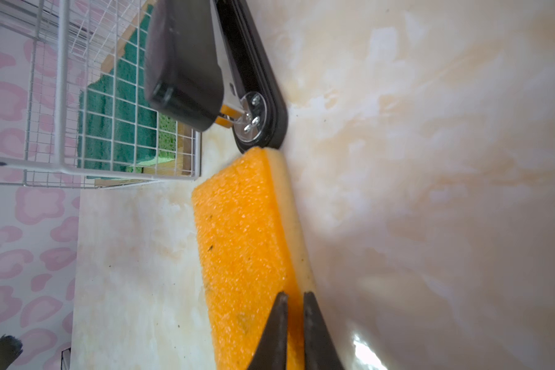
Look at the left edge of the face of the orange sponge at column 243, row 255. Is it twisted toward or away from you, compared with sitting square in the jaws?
Away from me.
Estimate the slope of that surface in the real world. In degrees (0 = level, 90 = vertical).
1 degree.
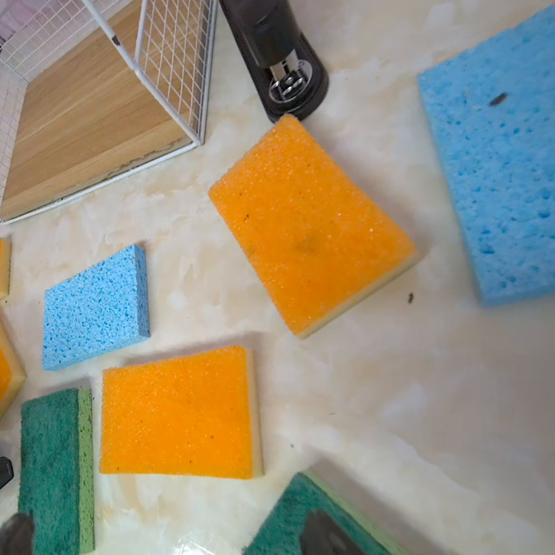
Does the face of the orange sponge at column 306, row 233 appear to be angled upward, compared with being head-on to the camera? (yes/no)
Yes.
